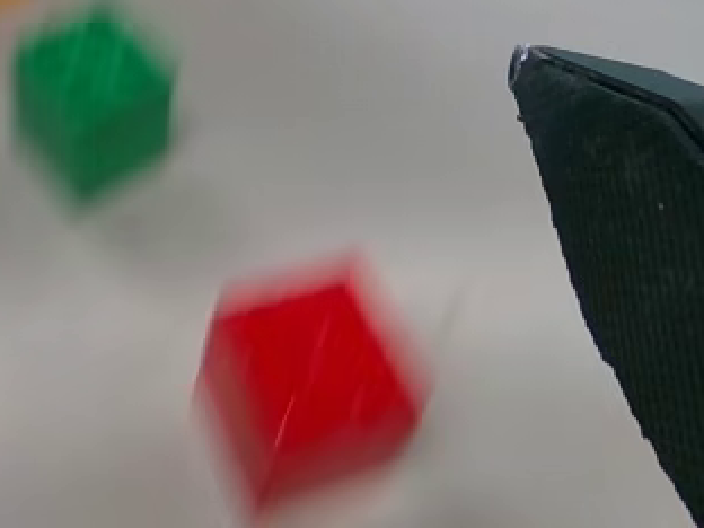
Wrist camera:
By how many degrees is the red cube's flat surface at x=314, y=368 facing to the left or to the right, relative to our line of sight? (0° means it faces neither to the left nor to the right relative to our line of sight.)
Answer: to the right by 10 degrees
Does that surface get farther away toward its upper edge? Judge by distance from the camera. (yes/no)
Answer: yes
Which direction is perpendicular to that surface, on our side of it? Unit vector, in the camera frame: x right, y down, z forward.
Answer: [0.19, -0.50, -0.85]
